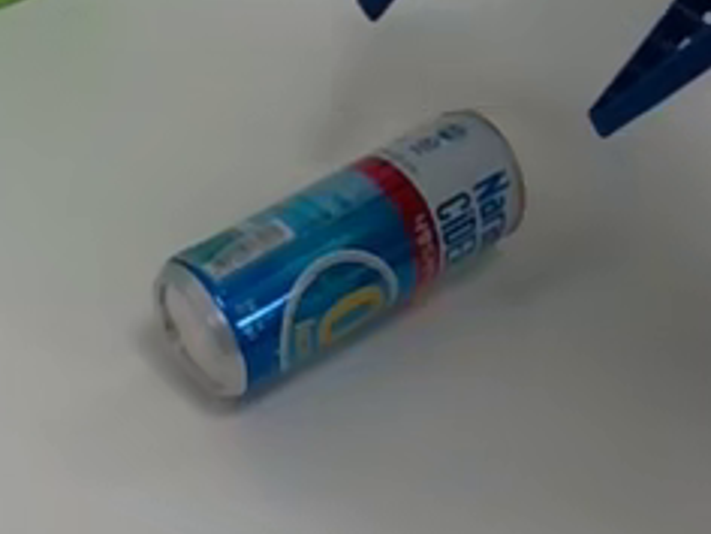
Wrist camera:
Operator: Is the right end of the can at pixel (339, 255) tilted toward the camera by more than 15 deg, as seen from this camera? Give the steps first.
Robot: Ends: right (511, 152); left (175, 353)
Axis, left to right (right, down, forward): (0.77, -0.45, 0.45)
Result: no
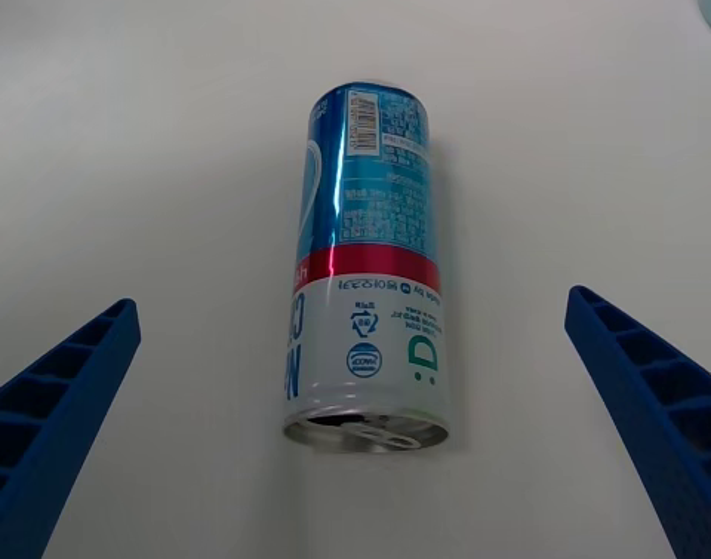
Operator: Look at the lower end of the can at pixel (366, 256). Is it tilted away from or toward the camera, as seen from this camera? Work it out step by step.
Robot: Ends: lower (366, 450); upper (365, 82)
Axis, upper to lower (right, down, forward): (-0.01, 0.91, -0.42)
Result: toward
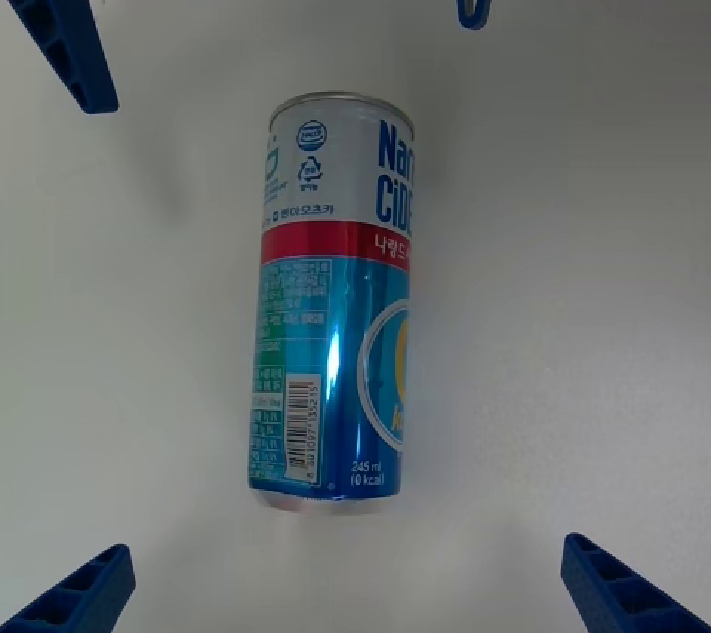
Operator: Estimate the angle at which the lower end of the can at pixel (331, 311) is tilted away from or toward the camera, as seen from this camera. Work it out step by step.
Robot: Ends: lower (315, 510); upper (349, 93)
Axis, upper to lower (right, down, forward): (-0.08, 0.98, -0.17)
Result: toward by 11 deg
